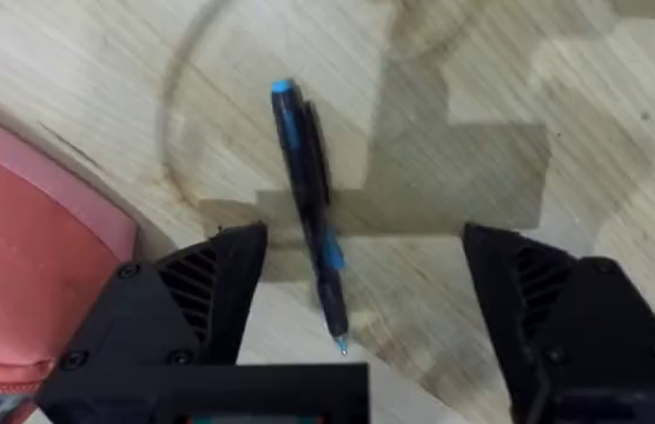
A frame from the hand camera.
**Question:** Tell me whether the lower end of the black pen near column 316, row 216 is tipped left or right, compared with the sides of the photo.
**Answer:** right

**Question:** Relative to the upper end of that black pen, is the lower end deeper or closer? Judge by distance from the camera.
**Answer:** deeper

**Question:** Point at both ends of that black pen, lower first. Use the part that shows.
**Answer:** column 343, row 354 and column 289, row 78

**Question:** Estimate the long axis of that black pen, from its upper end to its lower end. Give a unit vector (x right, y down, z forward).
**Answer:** (0.16, 0.88, 0.45)

